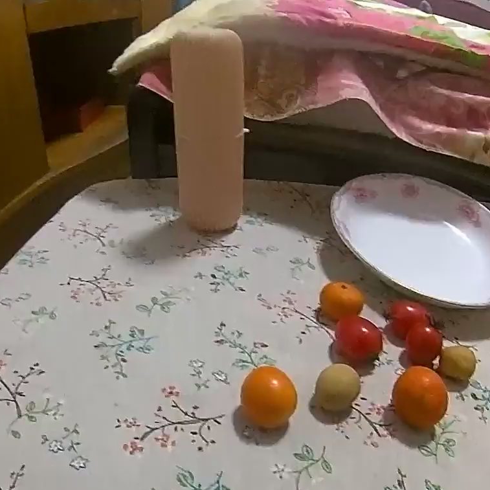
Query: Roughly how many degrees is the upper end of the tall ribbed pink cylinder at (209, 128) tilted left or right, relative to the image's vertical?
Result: 2 degrees left
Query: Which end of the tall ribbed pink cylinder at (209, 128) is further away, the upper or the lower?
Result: The lower end
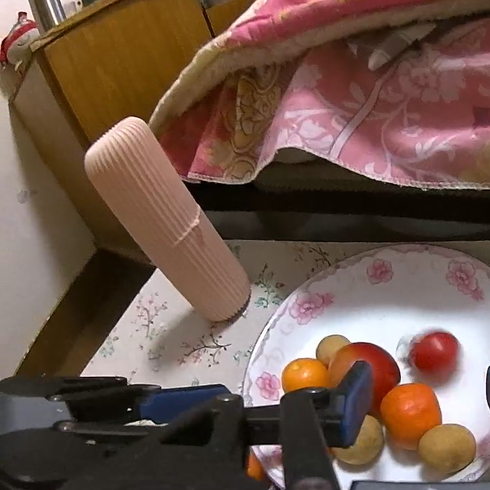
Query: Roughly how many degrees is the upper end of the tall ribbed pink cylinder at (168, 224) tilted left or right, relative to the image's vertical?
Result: 37 degrees left
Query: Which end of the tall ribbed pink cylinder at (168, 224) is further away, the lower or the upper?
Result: The lower end
